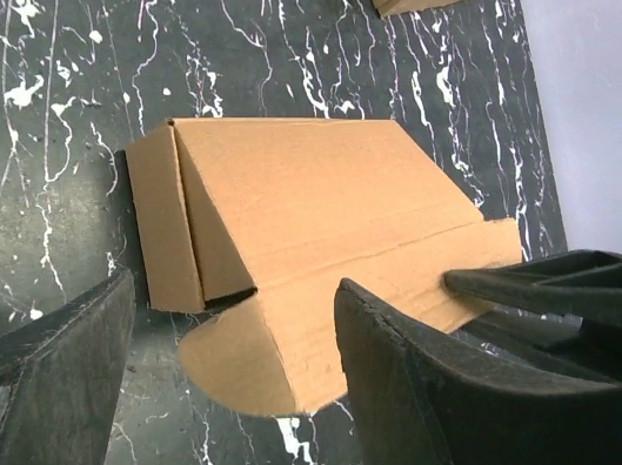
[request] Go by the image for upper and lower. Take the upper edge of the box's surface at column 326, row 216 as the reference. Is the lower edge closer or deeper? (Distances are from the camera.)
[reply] Closer
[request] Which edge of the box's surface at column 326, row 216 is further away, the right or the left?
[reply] Right
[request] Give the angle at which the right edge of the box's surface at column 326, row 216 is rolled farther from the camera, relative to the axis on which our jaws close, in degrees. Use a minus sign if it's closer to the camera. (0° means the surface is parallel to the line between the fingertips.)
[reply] 26
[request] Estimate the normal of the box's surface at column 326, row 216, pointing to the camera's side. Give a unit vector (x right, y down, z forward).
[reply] (0.54, -0.53, -0.65)
